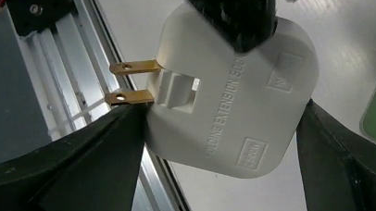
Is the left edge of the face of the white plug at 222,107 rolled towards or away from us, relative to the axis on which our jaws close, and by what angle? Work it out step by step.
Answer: Normal (right, down, forward): (-0.12, 0.49, -0.86)
Line between the fingertips: (0.99, 0.01, -0.13)
Result: 0 degrees
